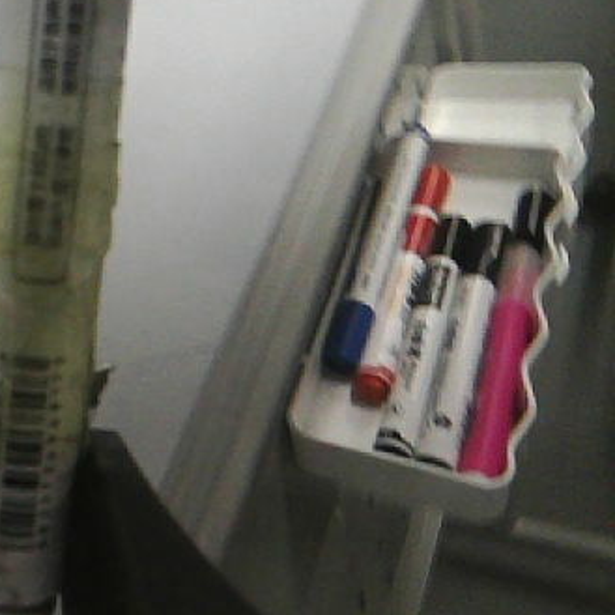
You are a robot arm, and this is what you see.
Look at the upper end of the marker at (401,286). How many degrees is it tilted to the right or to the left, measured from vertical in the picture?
17° to the right
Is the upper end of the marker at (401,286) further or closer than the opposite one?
further
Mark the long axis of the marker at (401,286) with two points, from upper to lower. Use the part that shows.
(438,166) and (365,404)
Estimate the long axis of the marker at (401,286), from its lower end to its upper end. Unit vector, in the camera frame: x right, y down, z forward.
[0.27, -0.74, 0.61]
